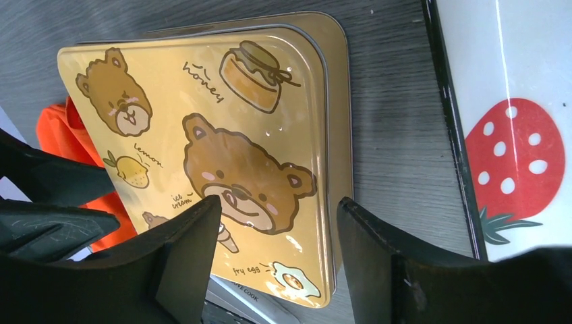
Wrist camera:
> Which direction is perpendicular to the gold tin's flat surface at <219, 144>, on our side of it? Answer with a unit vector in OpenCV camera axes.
[-0.44, 0.50, -0.74]
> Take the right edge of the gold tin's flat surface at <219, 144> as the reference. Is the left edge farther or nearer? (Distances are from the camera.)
farther
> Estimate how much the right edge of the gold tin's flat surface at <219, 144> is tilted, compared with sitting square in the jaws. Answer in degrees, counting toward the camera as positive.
27
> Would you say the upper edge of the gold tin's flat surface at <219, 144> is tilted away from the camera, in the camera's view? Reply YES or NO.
NO
